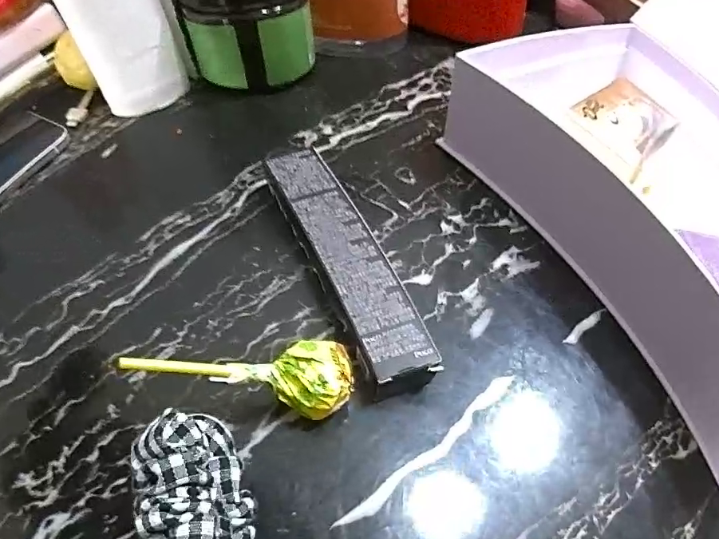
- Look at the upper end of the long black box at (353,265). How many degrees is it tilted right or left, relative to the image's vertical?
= 30° left
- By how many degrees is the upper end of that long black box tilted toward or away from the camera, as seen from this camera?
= 34° away from the camera
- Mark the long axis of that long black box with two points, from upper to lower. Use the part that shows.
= (281,150) and (415,387)
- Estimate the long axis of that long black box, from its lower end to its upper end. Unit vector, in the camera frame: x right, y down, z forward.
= (-0.41, -0.75, 0.52)
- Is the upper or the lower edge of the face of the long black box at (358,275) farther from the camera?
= the upper edge
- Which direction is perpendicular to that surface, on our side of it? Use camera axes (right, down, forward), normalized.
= (0.06, -0.59, -0.81)
